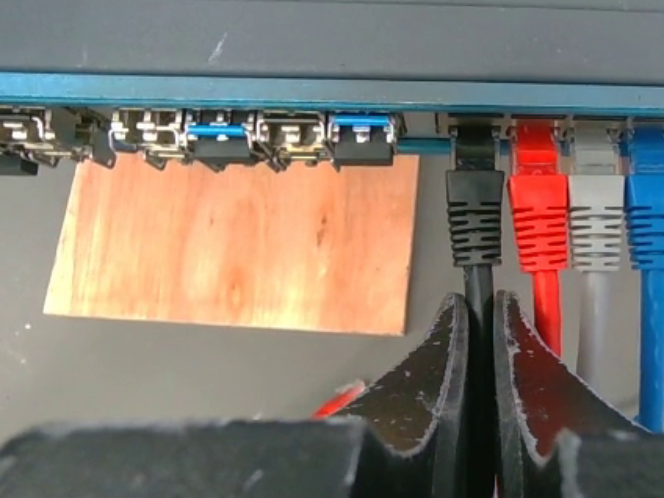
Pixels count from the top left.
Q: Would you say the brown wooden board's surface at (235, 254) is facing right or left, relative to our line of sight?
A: left
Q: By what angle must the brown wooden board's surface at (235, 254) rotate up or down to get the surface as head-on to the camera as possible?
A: turn it 10 deg down
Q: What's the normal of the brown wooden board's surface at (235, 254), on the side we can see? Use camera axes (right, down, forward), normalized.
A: x=-0.16, y=-0.17, z=-0.97
